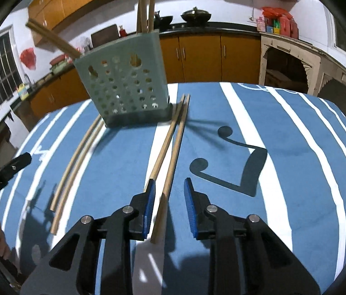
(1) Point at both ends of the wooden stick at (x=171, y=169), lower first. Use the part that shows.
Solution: (x=153, y=243) and (x=188, y=94)
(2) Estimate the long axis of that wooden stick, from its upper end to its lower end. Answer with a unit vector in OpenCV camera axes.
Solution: [-0.19, 0.75, -0.63]
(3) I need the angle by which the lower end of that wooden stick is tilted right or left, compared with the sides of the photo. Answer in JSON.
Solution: {"direction": "left", "degrees": 13}
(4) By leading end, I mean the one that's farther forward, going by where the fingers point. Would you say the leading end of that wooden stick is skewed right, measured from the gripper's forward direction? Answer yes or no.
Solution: Yes
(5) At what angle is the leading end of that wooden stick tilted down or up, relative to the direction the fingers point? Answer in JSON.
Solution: {"direction": "up", "degrees": 36}
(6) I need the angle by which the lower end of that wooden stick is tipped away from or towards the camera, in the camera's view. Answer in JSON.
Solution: {"direction": "towards", "degrees": 42}
